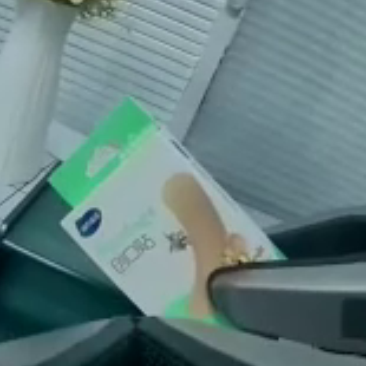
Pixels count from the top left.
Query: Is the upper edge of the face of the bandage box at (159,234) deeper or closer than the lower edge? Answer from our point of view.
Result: closer
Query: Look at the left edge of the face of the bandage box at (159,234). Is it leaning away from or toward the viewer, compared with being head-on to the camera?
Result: away from the viewer
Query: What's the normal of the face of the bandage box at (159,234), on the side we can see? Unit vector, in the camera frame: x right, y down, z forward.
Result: x=-0.09, y=0.16, z=-0.98
